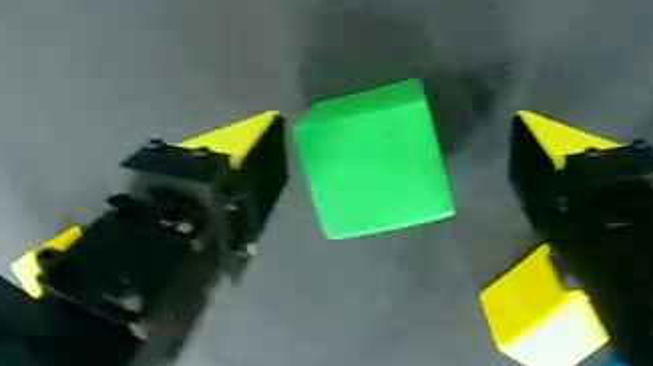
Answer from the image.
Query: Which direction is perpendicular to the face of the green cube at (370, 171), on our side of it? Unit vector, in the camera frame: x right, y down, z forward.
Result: (-0.23, 0.29, -0.93)
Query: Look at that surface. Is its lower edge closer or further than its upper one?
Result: further
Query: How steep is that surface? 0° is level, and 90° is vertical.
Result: 6 degrees
